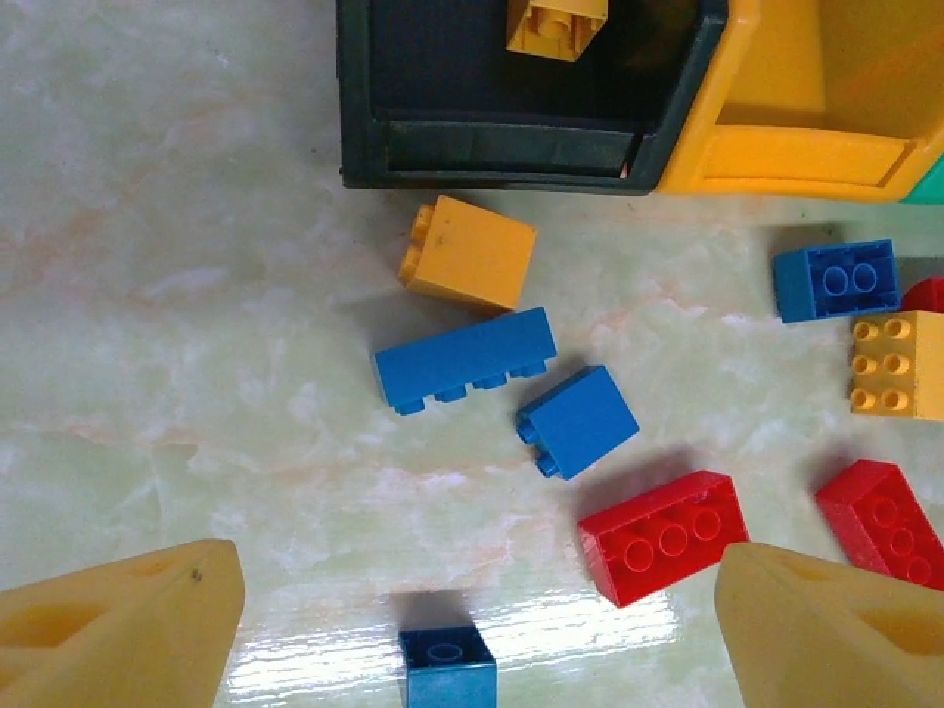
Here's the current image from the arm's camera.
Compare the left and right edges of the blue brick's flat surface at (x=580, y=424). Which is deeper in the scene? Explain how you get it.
Normal (right, down, forward): x=0.22, y=-0.03, z=-0.98
Result: the right edge
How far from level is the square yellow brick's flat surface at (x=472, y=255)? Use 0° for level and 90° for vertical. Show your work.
Normal (right, down, forward): x=0.23, y=-0.01, z=-0.97
Up: x=0.22, y=-0.03, z=-0.97
Result: 1°
